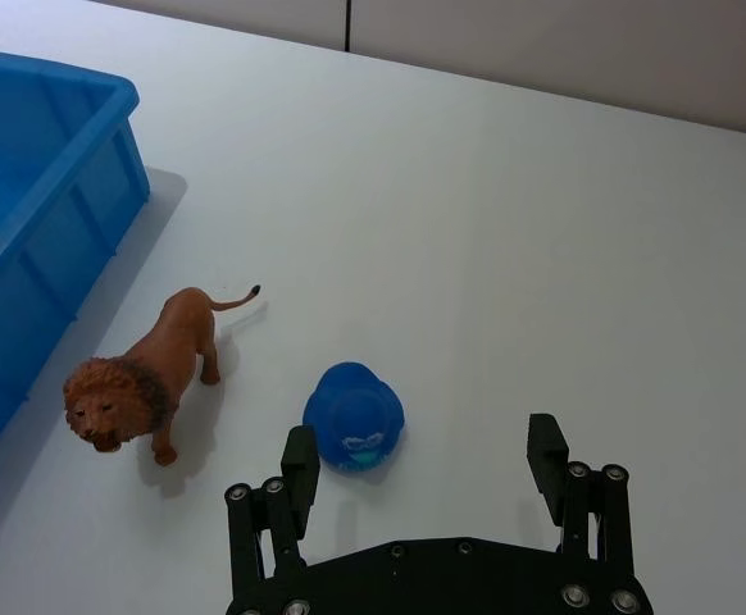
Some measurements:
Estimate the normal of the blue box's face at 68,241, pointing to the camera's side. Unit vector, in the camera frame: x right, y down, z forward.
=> (0.98, 0.19, 0.03)
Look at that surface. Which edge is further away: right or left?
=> Right
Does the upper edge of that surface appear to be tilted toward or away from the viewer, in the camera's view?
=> Toward
